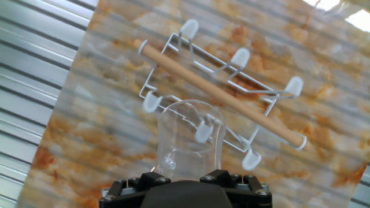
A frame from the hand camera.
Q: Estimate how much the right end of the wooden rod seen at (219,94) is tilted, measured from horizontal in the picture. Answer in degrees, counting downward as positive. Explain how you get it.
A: Ends: right (301,144); left (142,48)
Result: 31
